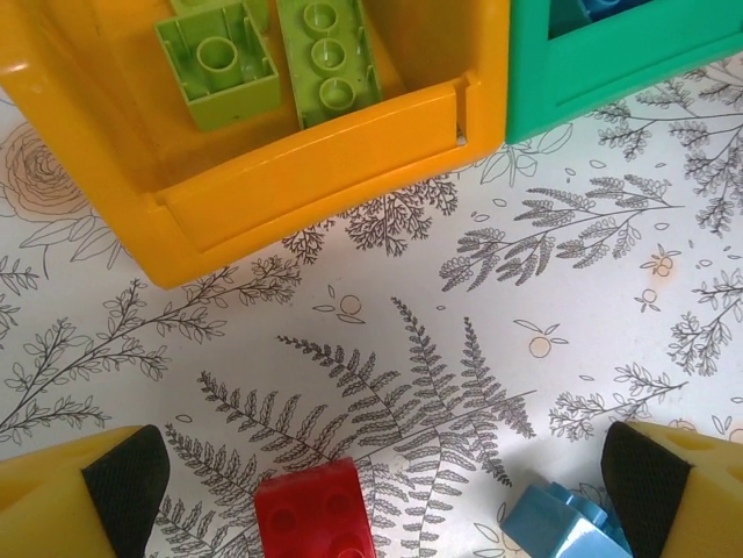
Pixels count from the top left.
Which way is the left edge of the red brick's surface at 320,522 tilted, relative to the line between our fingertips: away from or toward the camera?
Toward the camera

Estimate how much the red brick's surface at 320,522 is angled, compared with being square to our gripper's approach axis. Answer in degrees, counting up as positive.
35

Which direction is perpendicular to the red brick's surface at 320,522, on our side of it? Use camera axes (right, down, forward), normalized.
(0.14, -0.16, -0.98)

